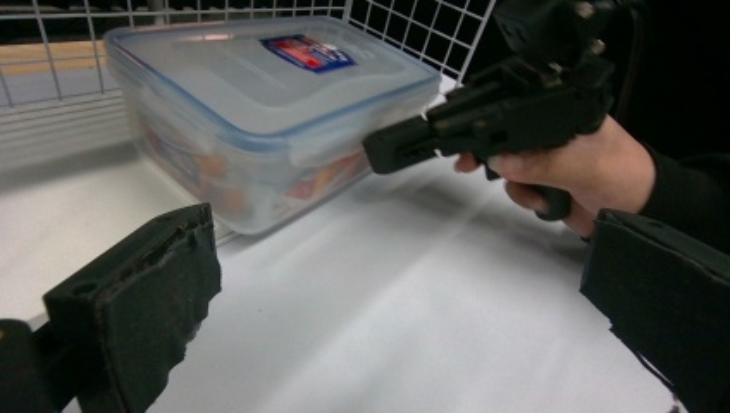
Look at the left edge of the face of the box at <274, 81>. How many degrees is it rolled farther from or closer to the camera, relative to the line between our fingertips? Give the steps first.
Normal (right, down, forward): [0.22, -0.71, -0.67]
Line between the fingertips: [1.00, 0.00, 0.00]
Result: closer by 13°
